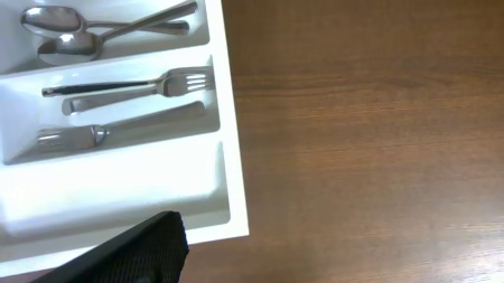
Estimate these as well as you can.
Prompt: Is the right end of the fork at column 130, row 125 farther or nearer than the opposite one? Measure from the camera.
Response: nearer

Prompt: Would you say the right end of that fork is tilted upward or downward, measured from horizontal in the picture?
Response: upward

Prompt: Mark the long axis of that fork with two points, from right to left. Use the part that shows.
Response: column 205, row 107 and column 38, row 147

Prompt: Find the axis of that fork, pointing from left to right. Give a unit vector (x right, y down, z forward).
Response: x=0.95, y=-0.23, z=-0.23

